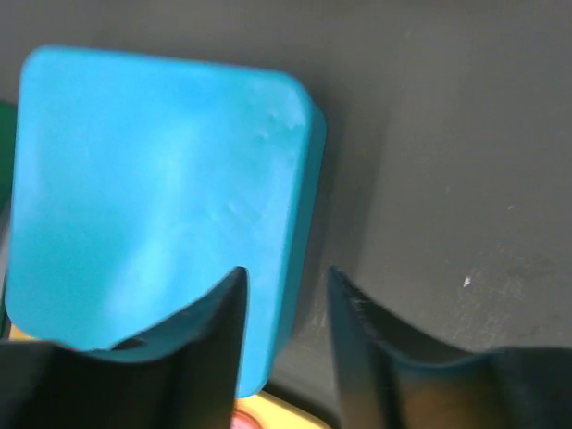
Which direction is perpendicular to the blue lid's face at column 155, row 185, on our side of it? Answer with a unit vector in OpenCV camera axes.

[-0.26, 0.07, -0.96]

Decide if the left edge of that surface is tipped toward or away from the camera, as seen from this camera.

away

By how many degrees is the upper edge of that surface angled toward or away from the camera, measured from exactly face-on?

toward by 1°

